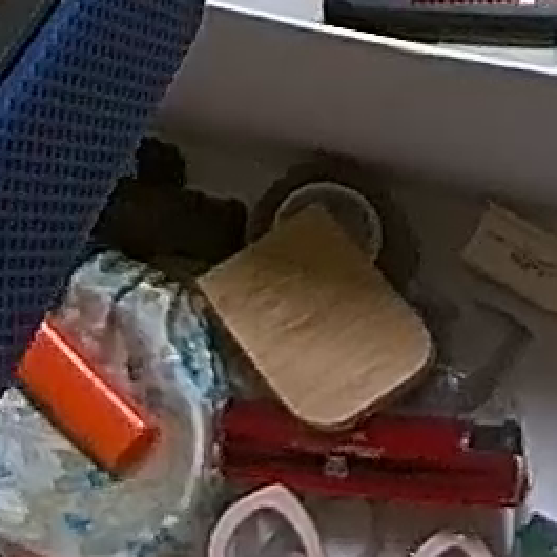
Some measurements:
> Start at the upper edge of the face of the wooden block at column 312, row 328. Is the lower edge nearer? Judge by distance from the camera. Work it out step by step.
Normal (right, down, forward): (-0.24, -0.34, -0.91)
Result: yep
